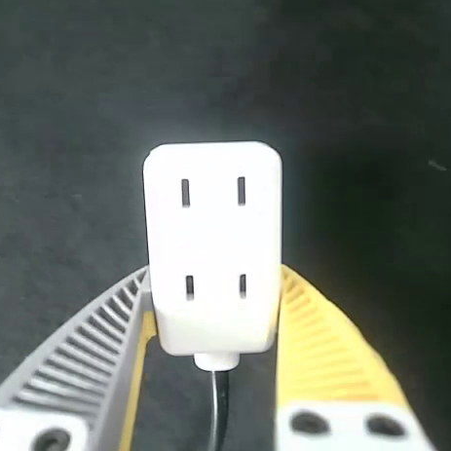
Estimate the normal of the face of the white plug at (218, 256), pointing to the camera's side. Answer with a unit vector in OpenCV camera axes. x=0.08, y=0.30, z=-0.95
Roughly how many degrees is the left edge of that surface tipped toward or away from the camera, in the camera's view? 4° toward
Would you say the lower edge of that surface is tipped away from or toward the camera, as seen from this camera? Away
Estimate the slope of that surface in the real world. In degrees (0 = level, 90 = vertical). 21°
